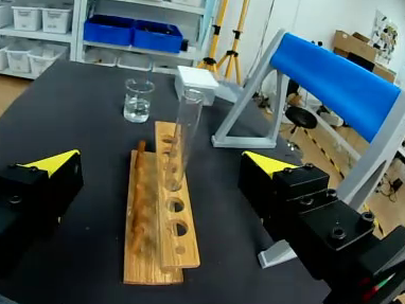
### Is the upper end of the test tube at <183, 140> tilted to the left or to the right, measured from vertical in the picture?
To the right.

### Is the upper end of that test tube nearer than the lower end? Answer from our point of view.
Yes.

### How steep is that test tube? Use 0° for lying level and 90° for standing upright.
86°.

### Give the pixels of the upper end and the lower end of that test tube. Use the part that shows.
<194, 89> and <170, 191>

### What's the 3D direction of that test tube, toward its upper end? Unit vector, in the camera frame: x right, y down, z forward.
x=0.22, y=-0.73, z=-0.65

